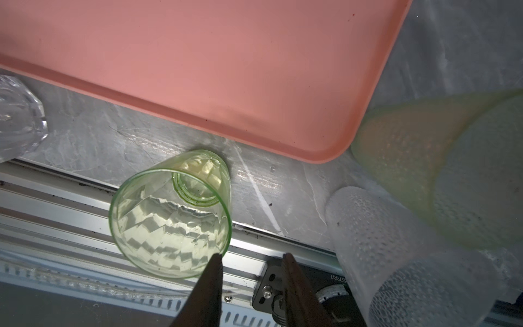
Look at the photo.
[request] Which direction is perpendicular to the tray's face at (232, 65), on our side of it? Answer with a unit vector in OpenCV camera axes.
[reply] x=0.06, y=0.31, z=-0.95
